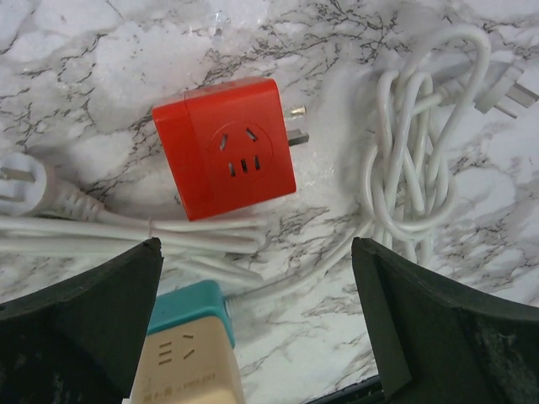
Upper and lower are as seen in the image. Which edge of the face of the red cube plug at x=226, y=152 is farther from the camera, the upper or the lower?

The lower edge

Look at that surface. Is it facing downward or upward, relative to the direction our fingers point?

Up

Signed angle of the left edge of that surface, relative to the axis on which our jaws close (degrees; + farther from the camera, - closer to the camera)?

-13

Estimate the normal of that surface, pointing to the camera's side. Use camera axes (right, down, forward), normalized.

(0.21, 0.38, -0.90)

